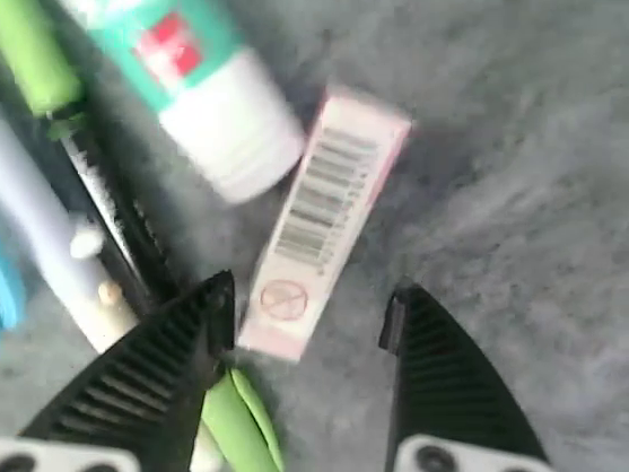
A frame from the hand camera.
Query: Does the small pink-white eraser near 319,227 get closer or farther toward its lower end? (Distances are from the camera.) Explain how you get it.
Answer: Ends: lower 267,358; upper 372,96
Axis, upper to lower (right, down, forward): x=-0.33, y=0.84, z=0.43
Result: Farther.
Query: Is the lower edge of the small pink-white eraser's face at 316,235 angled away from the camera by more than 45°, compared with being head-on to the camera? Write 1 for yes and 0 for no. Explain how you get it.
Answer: Normal (right, down, forward): x=-0.02, y=0.45, z=-0.89
Result: 0
